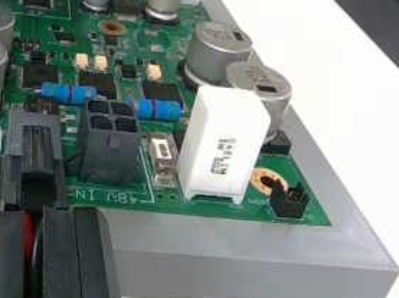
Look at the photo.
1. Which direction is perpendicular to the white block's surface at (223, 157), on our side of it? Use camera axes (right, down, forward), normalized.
x=0.24, y=0.65, z=-0.72
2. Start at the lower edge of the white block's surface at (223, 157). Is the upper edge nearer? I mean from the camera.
yes
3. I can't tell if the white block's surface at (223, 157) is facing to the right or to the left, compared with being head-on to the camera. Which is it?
to the right
